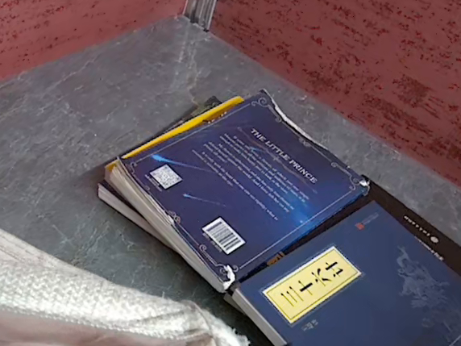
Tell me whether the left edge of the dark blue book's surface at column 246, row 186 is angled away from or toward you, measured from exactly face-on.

toward

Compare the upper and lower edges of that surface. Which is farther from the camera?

upper

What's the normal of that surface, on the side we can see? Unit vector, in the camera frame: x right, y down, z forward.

x=0.31, y=-0.70, z=-0.64

